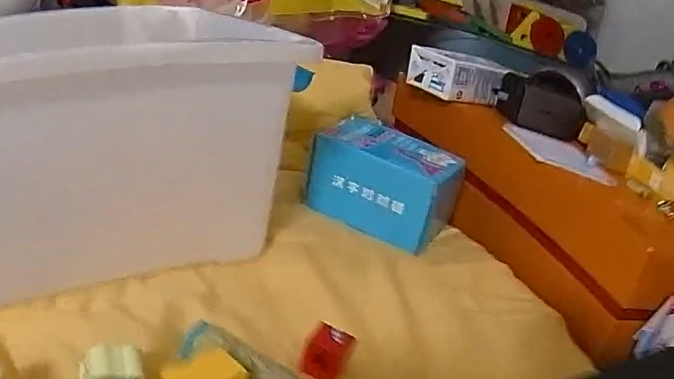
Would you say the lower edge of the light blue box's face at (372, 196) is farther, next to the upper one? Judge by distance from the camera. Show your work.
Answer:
Normal (right, down, forward): x=-0.41, y=0.19, z=-0.89
Result: Yep.
